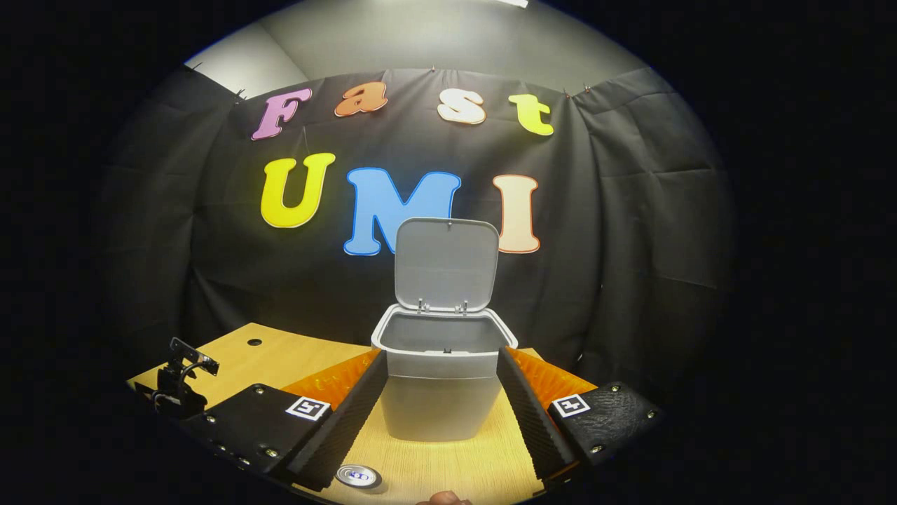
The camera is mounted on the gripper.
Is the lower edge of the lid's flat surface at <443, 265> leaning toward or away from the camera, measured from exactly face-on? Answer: Away.
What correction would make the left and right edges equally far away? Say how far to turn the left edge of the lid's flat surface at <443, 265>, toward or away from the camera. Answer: Turn it 7 deg away from the camera.
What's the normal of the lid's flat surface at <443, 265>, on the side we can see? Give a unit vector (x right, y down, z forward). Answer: x=0.13, y=0.27, z=-0.95
